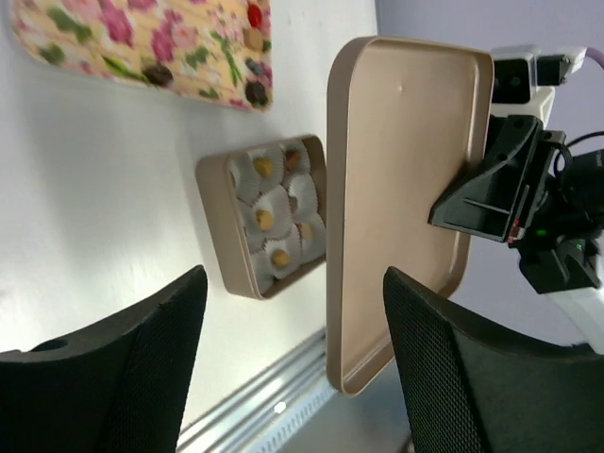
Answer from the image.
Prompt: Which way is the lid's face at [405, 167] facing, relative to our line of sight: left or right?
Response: Right

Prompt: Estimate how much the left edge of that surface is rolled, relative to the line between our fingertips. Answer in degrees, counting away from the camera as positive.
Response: -45

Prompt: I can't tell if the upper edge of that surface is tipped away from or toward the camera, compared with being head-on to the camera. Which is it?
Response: Toward

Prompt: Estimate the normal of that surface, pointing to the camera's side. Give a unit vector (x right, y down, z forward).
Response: x=0.72, y=0.21, z=-0.67

